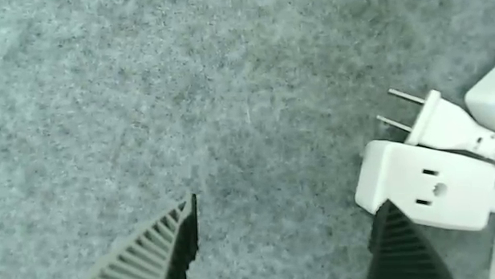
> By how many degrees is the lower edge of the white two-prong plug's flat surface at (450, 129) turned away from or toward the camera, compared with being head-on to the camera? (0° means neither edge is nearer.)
3 degrees toward the camera.
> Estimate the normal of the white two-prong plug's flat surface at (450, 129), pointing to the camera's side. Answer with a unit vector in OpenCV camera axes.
[-0.14, -0.03, -0.99]
